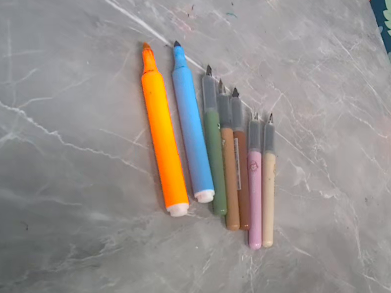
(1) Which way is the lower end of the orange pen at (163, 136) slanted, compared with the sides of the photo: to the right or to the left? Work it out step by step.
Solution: Ends: lower (179, 216); upper (144, 43)
Result: Right.
